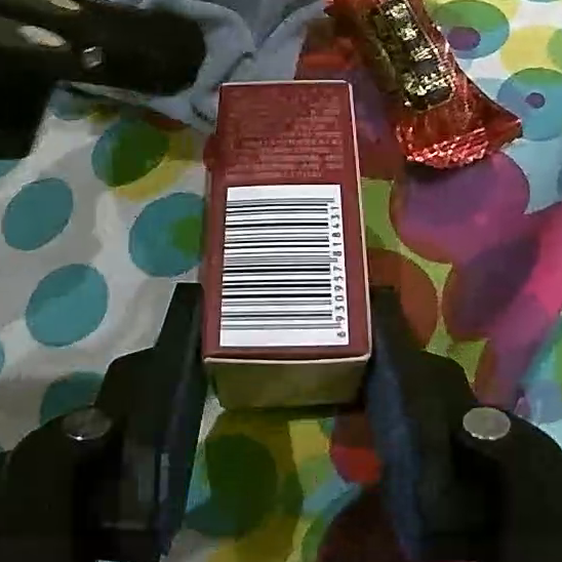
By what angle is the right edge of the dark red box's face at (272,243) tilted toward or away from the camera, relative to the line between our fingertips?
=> 2 deg toward
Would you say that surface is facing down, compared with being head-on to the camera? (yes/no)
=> no
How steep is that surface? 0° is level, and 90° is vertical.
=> 11 deg
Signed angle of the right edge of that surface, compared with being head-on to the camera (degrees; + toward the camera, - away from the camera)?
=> 3
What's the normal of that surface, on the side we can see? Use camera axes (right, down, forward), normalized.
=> (-0.03, -0.39, -0.92)
